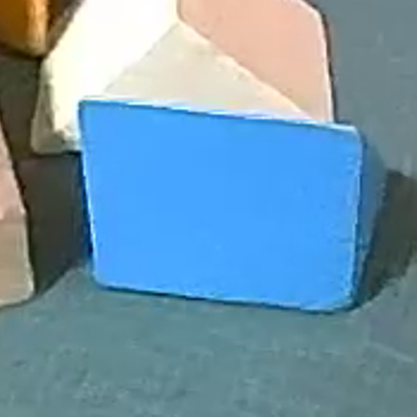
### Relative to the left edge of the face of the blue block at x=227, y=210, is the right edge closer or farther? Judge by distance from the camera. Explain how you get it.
Normal (right, down, forward): (-0.24, 0.48, -0.84)
Result: closer

